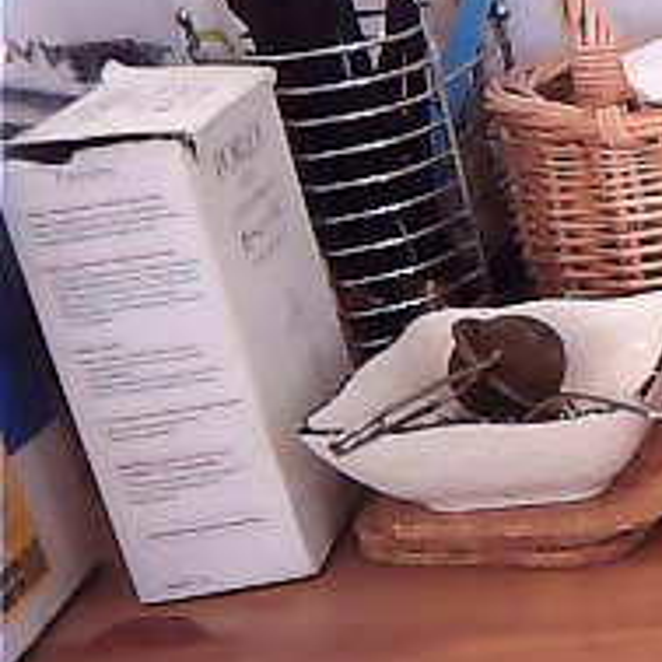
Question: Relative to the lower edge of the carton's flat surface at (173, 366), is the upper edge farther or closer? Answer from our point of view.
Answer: Closer.

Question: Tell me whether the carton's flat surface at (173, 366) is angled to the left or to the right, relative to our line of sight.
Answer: To the left.

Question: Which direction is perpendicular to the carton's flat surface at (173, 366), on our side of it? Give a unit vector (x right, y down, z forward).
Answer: [-0.19, 0.44, -0.88]

